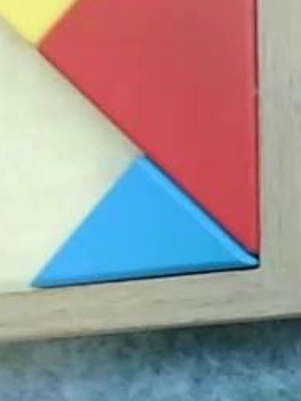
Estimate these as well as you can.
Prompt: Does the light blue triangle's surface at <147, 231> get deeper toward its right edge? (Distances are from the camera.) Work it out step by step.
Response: Normal (right, down, forward): x=-0.58, y=-0.15, z=-0.80
Result: No

